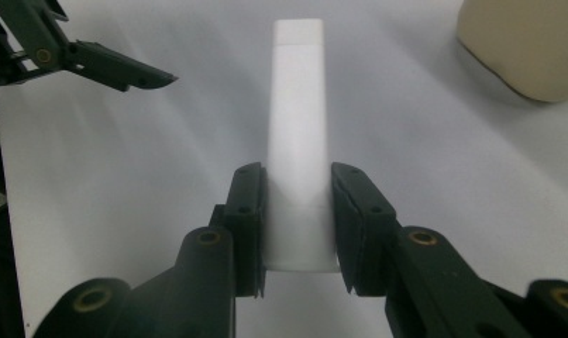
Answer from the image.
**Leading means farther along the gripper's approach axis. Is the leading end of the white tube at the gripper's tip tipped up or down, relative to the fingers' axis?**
Up

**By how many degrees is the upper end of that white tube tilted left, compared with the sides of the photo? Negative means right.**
0

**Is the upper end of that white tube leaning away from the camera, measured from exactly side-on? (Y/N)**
Y

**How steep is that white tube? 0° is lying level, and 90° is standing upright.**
9°

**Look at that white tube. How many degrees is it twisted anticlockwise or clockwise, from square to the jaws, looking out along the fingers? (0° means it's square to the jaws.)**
Clockwise by 1°

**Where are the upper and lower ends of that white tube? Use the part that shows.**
[297, 19] and [297, 270]

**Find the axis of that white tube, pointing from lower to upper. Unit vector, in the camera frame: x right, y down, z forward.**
x=0.01, y=-0.98, z=0.22

